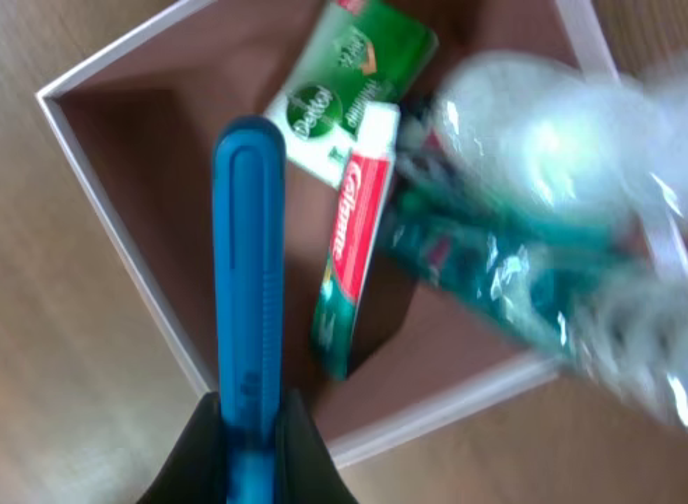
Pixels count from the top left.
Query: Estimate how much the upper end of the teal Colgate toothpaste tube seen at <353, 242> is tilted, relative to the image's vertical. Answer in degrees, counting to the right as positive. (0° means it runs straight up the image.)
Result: 13
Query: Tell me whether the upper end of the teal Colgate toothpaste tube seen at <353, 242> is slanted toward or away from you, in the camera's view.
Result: Toward me
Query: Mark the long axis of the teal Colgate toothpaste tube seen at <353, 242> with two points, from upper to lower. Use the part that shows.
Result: <384, 103> and <321, 375>
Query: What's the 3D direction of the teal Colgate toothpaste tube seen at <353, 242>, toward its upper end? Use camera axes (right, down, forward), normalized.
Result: x=0.21, y=-0.93, z=-0.30
